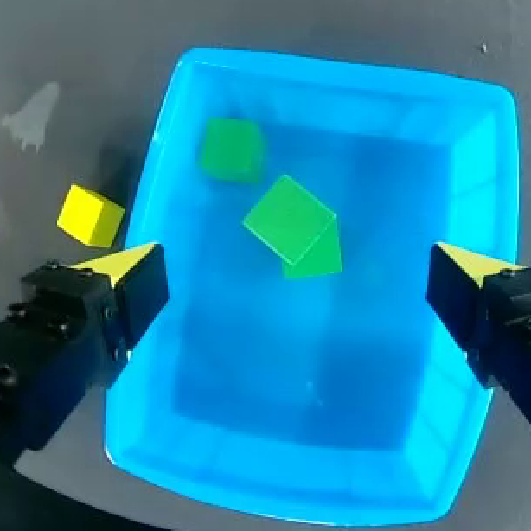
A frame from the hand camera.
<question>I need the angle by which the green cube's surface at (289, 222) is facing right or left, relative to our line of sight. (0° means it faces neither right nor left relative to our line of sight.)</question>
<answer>Left by 6 deg.</answer>
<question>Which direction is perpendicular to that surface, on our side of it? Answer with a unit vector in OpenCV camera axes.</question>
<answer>x=-0.16, y=0.00, z=-0.99</answer>
